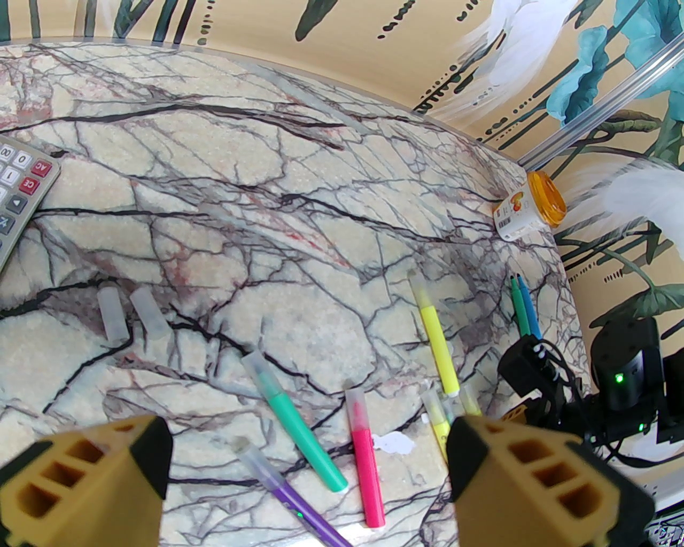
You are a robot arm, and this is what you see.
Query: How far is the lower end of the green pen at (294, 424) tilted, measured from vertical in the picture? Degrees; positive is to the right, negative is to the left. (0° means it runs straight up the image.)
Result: 34
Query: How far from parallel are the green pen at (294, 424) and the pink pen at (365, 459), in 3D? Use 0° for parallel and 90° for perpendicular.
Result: 26°.
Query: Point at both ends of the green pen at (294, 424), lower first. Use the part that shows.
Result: (342, 490) and (249, 353)
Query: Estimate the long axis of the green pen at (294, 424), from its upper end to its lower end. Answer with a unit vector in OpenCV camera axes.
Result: x=0.53, y=0.84, z=-0.06
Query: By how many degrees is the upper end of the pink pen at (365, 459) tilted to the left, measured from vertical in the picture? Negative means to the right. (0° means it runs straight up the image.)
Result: 9
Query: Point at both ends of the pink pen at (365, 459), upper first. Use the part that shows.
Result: (353, 388) and (376, 527)
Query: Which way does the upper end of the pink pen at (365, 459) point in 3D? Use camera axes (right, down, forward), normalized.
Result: x=-0.18, y=-0.92, z=0.35
